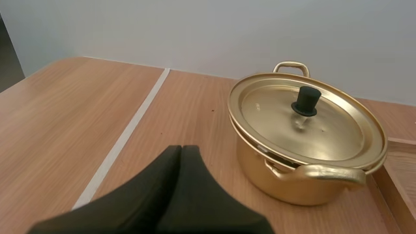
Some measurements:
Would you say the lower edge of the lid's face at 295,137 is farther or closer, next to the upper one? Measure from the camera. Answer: Closer.
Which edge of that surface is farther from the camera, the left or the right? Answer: Right.
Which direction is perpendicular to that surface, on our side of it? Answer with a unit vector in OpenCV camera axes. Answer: (0.09, -0.80, -0.59)
